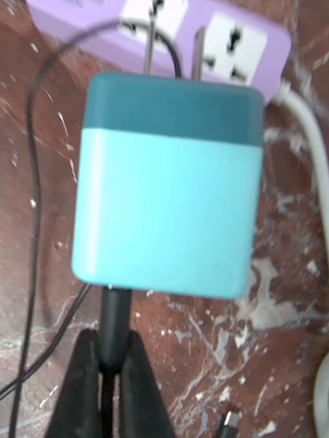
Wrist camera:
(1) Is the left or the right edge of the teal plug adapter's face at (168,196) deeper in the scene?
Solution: The right edge.
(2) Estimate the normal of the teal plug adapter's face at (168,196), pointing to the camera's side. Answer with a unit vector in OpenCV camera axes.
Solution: [0.16, 0.19, -0.97]
